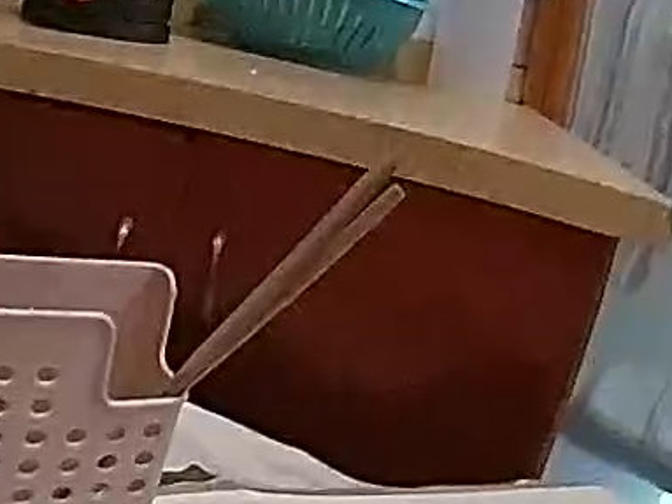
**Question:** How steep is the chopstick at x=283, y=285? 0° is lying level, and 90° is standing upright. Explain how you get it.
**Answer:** Ends: right x=395, y=175; left x=168, y=393
Axis, left to right (right, down, forward): [0.72, -0.67, -0.17]
Up: [0.25, -0.94, -0.24]
Result: 59°.

